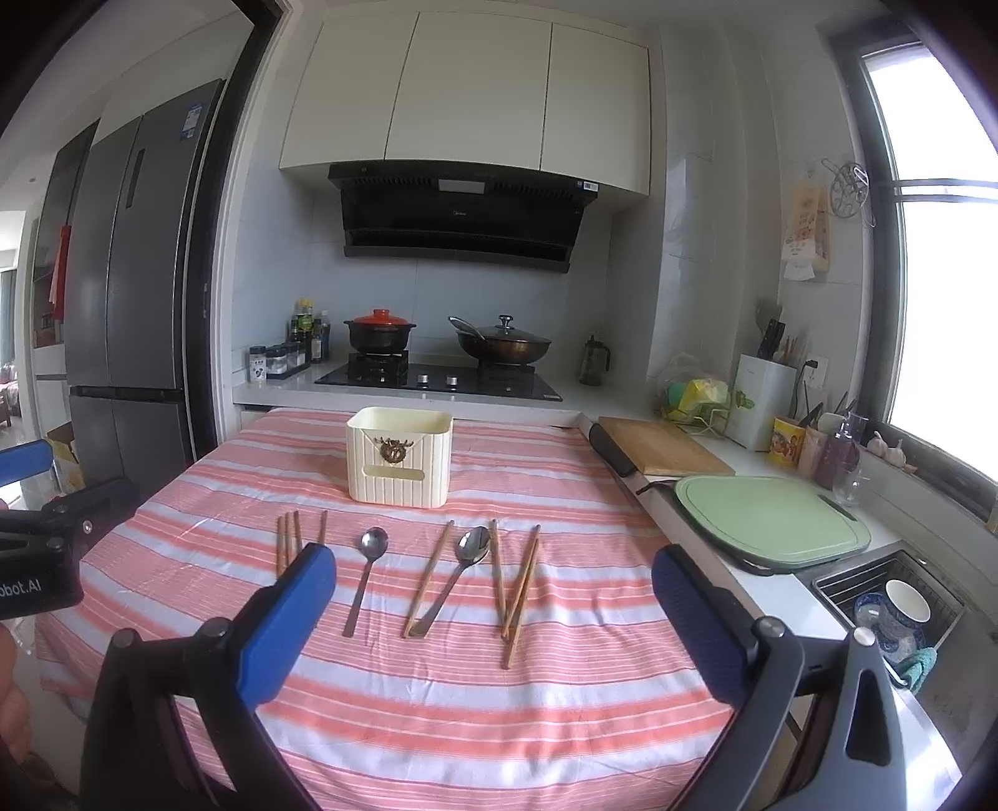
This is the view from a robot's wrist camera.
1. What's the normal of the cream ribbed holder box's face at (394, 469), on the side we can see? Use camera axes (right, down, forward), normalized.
x=0.05, y=0.25, z=-0.97
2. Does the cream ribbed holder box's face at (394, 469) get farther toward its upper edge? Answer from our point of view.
No
